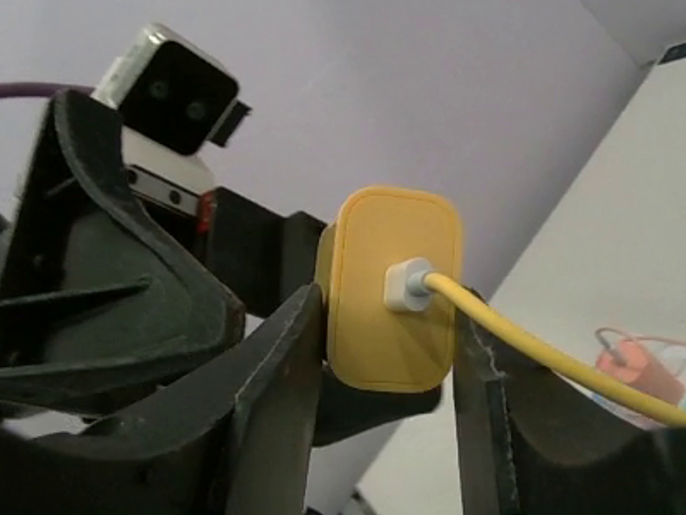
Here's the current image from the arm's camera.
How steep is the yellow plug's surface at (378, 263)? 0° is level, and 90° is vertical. 78°
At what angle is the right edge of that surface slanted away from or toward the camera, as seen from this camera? Away by 14°
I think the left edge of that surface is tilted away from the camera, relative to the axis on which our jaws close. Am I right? No
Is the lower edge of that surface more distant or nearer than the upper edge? Nearer
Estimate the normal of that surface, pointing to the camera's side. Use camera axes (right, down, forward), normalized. (0.18, -0.17, -0.97)
